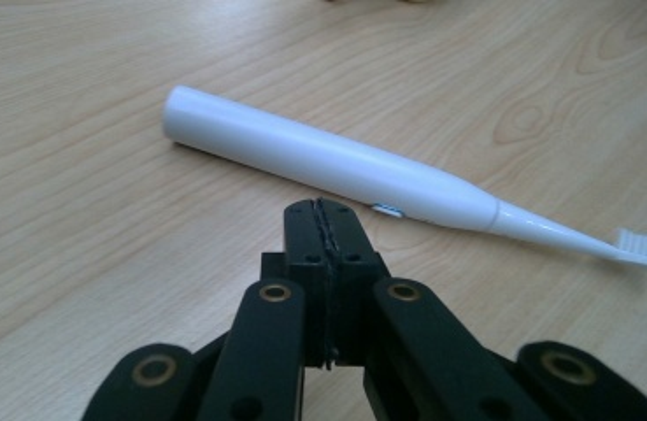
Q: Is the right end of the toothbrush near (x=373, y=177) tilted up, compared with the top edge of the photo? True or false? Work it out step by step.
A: Ends: right (x=646, y=265); left (x=163, y=109)
Result: false
